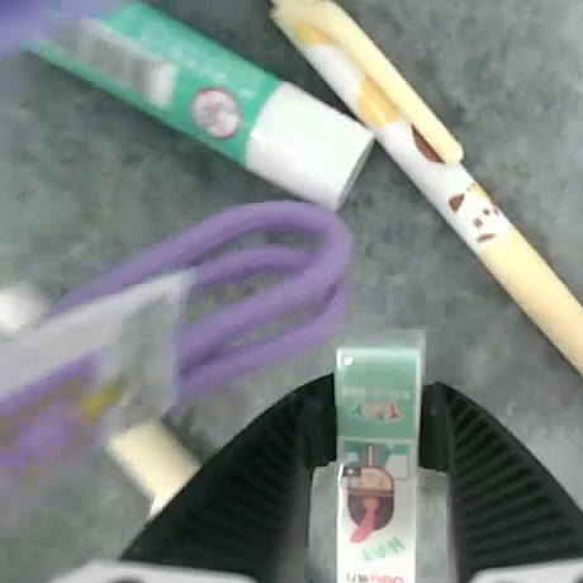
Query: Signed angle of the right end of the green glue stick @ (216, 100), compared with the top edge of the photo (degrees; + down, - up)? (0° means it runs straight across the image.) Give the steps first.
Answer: Ends: right (358, 177); left (40, 6)
Result: 28
